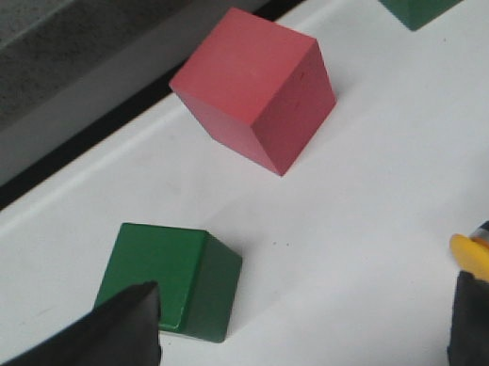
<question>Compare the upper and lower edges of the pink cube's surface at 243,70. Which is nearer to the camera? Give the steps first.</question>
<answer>Normal (right, down, forward): (-0.35, -0.40, -0.84)
Result: Lower</answer>
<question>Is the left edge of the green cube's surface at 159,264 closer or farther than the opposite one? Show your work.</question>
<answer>Normal (right, down, forward): (-0.35, -0.40, -0.85)
Result: Farther</answer>
